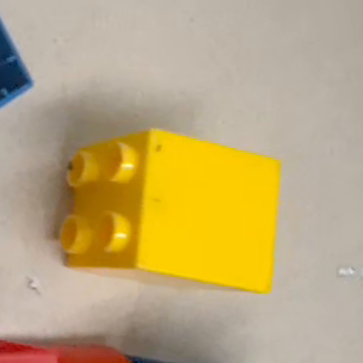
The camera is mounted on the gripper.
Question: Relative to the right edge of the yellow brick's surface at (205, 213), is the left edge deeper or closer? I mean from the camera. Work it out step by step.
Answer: Normal (right, down, forward): [0.61, -0.10, -0.79]
Result: Closer

